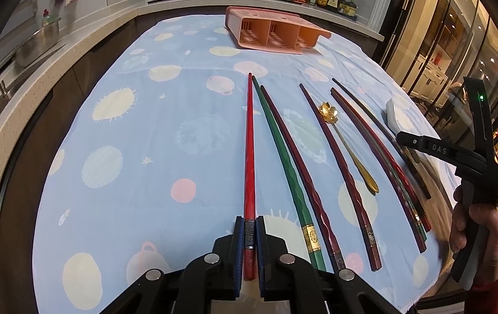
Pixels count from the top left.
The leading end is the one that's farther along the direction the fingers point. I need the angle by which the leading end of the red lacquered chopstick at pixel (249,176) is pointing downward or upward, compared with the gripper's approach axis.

41 degrees up

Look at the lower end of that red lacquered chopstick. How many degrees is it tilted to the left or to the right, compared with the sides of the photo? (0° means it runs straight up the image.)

0 degrees

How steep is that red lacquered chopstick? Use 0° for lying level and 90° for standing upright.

1 degree

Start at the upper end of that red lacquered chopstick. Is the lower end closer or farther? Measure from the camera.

closer

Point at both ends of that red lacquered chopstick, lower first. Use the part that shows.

(249,280) and (250,73)

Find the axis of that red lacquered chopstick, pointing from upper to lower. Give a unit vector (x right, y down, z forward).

[0.00, 0.78, -0.62]

